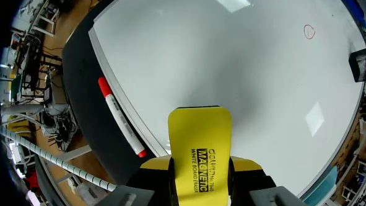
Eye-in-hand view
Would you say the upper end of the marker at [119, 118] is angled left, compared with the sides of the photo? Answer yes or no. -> yes
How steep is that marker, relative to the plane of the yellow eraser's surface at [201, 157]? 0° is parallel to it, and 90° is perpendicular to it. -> 1°
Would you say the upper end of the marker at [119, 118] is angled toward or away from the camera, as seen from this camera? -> away
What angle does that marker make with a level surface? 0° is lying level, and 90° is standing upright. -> 1°
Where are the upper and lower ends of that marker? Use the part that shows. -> [100, 77] and [144, 156]
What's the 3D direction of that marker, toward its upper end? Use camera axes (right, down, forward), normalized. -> [-0.57, -0.81, 0.10]
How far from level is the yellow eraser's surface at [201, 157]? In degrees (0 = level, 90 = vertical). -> 1°
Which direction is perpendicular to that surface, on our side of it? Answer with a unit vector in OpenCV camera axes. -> [-0.14, -0.01, -0.99]
